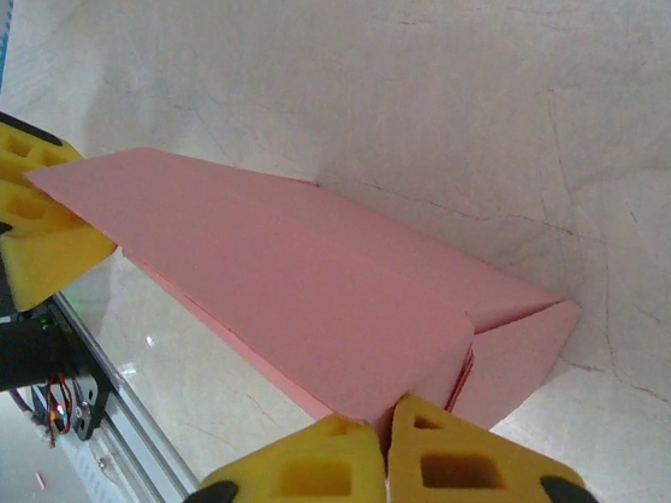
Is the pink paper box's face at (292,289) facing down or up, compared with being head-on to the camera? Up
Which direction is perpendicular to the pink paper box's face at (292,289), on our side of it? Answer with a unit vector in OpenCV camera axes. (0.09, -0.89, -0.44)
